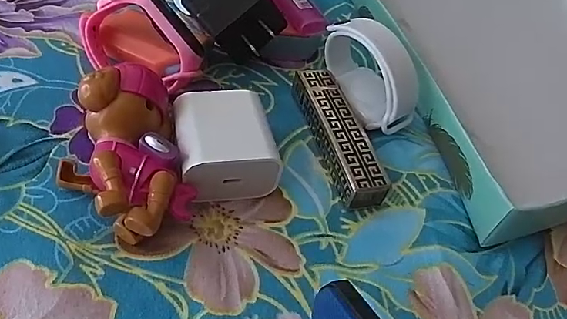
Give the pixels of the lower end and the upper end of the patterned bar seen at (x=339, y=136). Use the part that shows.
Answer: (x=372, y=208) and (x=303, y=66)
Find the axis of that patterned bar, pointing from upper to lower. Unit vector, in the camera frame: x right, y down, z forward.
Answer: x=0.29, y=0.76, z=-0.58
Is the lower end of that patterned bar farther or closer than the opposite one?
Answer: Closer.
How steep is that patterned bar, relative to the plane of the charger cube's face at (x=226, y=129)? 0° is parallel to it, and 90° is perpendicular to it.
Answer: 1°.
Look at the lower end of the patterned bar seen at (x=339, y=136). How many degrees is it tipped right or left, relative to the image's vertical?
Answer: 26° right.
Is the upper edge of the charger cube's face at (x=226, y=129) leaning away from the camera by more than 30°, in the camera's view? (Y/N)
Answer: Y
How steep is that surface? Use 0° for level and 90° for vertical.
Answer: 2°.
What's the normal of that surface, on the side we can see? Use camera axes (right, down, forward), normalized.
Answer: x=0.19, y=-0.64, z=-0.75
